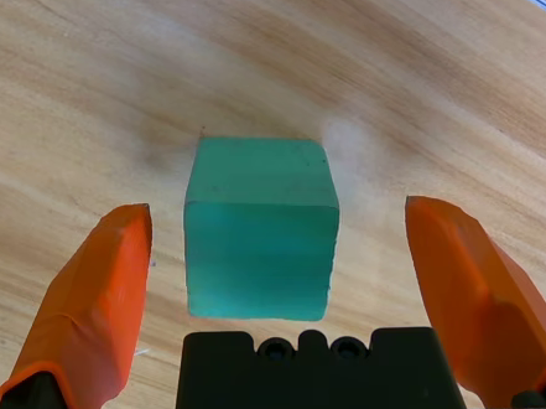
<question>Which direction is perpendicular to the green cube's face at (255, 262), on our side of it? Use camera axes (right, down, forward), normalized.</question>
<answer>(0.02, 0.50, -0.86)</answer>
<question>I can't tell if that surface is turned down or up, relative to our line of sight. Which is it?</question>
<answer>Down.</answer>
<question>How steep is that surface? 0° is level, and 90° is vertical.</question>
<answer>1°.</answer>
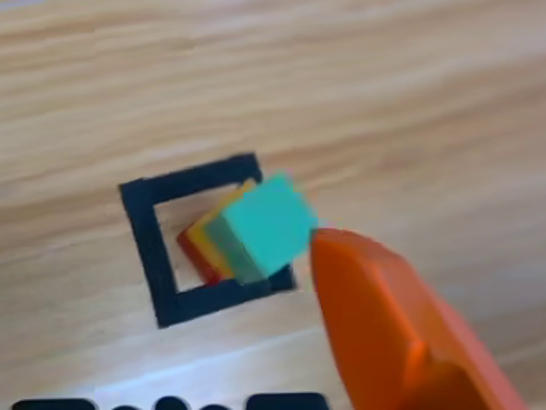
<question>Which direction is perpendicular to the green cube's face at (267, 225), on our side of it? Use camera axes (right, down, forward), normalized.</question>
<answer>(0.34, -0.19, -0.92)</answer>
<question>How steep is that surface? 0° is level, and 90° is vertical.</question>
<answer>2°.</answer>
